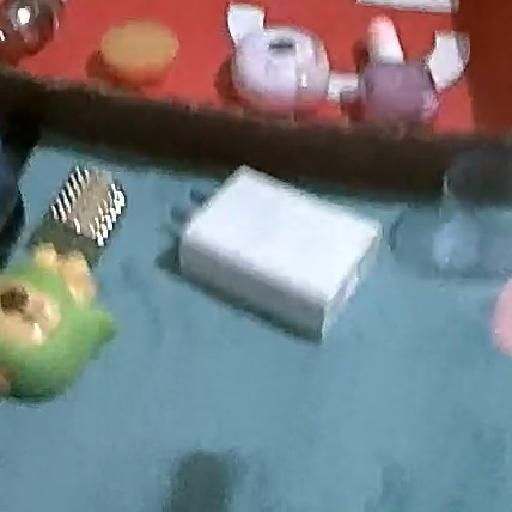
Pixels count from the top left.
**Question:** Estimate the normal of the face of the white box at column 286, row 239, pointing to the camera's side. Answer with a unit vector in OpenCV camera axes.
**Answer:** x=0.04, y=-0.65, z=-0.76

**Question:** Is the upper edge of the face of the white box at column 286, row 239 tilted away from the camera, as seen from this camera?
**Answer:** yes

